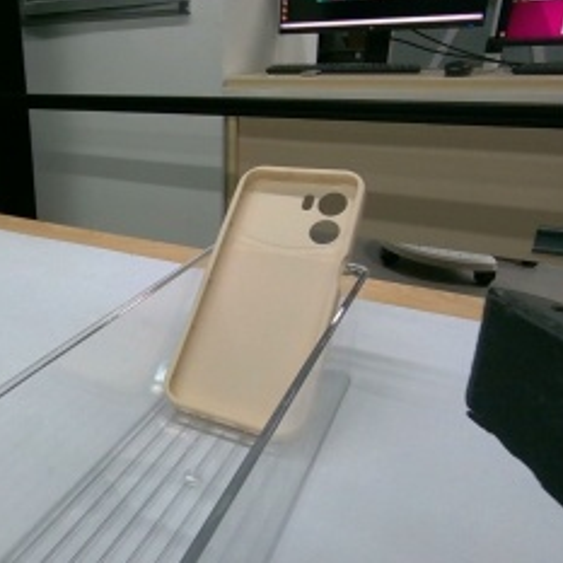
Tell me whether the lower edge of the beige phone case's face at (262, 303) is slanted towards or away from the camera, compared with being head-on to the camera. Towards.
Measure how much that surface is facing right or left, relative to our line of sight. 11° left.
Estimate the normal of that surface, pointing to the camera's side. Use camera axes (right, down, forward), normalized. [-0.14, -0.49, -0.86]
